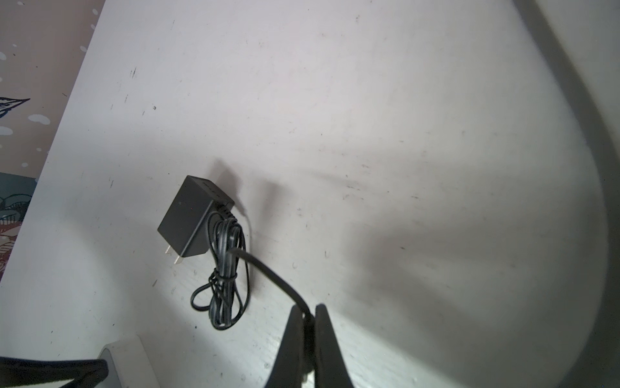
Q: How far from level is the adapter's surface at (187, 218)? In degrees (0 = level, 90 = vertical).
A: 7°
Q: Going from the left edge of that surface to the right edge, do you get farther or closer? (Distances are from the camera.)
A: closer
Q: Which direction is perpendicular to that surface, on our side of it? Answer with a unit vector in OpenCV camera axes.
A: (-0.33, -0.13, -0.93)
